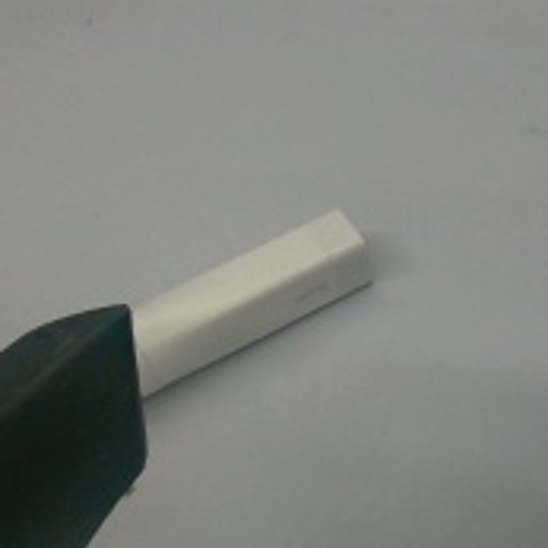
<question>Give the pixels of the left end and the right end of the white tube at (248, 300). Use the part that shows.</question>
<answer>(124, 364) and (363, 240)</answer>
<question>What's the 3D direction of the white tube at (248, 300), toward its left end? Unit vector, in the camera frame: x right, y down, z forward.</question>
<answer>(-0.88, 0.46, -0.11)</answer>
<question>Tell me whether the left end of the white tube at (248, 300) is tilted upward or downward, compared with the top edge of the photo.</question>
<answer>Downward.</answer>
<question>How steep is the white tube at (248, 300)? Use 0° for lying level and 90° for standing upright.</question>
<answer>1°.</answer>
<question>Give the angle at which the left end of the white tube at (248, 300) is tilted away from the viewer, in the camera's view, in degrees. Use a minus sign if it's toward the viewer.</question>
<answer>-4</answer>
